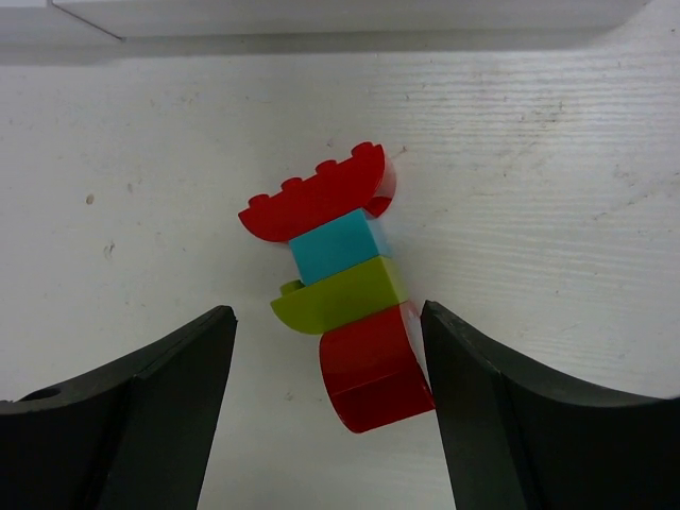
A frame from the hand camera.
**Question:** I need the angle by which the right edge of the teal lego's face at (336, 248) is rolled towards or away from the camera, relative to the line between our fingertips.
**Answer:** towards the camera by 15 degrees

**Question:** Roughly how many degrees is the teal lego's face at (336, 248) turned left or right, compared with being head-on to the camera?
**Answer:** left by 16 degrees

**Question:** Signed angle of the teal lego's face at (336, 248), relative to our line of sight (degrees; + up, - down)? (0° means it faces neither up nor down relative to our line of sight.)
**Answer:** 1

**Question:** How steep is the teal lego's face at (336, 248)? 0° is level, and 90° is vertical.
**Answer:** 10 degrees

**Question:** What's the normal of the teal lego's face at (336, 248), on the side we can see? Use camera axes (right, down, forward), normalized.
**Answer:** (-0.26, -0.01, -0.96)

